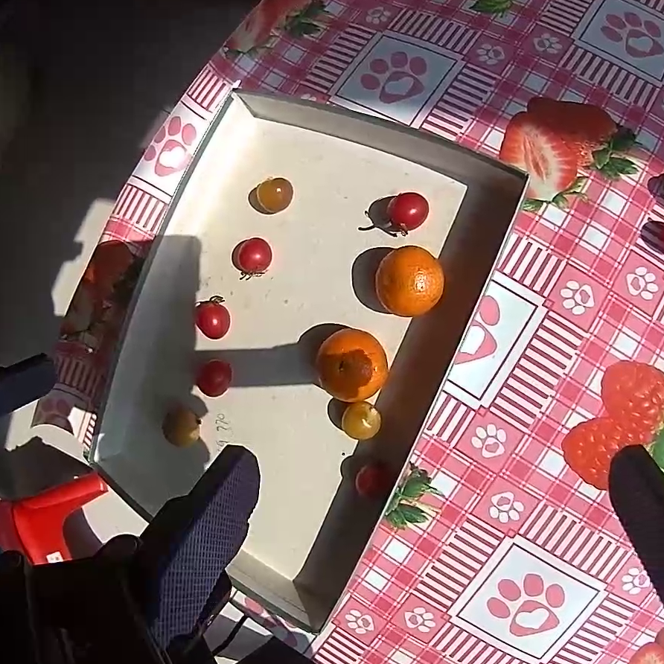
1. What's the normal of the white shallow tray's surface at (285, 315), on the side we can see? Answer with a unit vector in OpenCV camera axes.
x=-0.36, y=-0.08, z=-0.93
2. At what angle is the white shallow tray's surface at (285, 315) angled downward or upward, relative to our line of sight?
7° upward.
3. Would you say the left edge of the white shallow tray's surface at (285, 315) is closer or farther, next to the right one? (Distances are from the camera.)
Farther.
